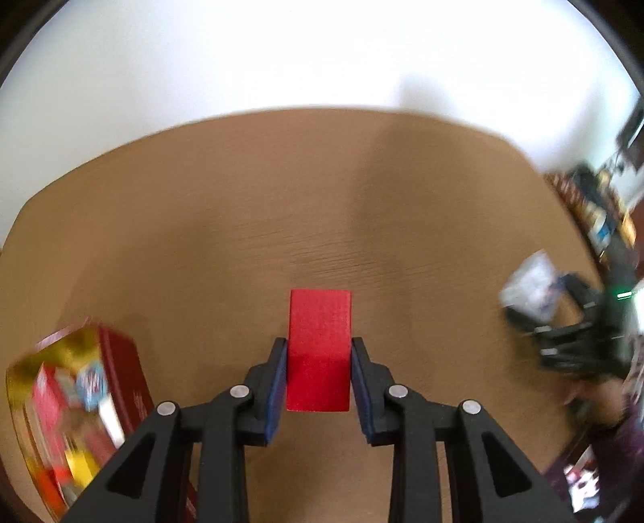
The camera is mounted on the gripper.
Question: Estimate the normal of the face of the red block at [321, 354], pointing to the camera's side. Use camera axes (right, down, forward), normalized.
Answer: (0.03, -0.33, -0.94)

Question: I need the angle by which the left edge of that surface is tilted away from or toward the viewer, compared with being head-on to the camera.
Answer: toward by 2°

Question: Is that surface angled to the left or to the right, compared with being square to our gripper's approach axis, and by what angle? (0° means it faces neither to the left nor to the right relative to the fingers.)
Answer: right by 1°

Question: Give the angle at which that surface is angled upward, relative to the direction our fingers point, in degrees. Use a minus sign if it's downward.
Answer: 32

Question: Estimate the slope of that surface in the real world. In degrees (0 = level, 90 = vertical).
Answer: 10°

